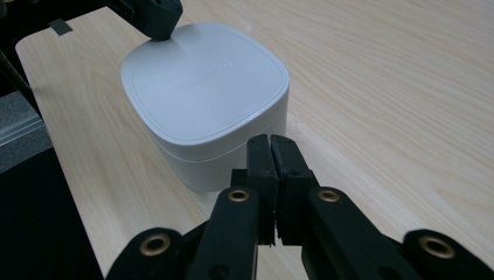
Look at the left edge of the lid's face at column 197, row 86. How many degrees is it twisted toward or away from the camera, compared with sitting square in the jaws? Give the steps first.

Normal (right, down, forward): (-0.07, -0.56, -0.83)
Line between the fingertips: (1.00, 0.01, 0.01)
Result: 4° away.

